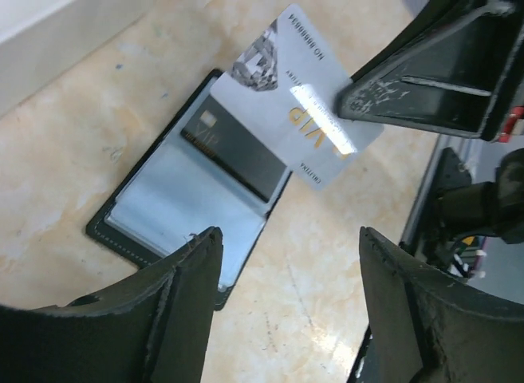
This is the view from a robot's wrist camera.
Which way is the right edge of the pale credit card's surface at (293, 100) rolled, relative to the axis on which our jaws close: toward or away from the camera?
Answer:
away from the camera
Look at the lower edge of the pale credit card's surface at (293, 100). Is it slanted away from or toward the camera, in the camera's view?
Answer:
away from the camera
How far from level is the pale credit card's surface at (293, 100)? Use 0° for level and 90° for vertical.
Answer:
42°
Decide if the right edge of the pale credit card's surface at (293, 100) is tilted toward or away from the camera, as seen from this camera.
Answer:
away from the camera
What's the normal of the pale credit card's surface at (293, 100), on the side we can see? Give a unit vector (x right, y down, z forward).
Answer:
[0.25, 0.47, -0.84]
